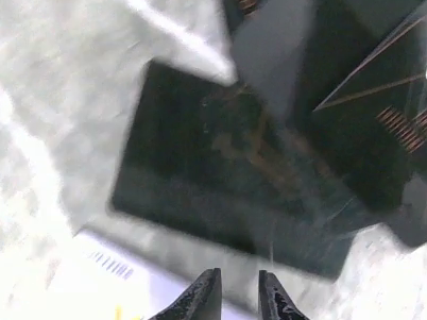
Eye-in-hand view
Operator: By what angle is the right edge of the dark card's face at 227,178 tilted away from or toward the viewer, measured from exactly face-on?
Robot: 3° toward
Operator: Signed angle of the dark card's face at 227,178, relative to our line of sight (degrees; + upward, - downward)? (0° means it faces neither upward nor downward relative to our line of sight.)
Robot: -8
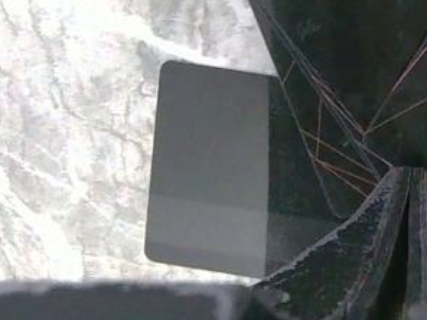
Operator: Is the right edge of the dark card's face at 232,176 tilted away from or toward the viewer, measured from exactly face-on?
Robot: toward
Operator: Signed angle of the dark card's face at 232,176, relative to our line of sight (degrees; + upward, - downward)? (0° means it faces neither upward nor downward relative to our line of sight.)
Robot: -14
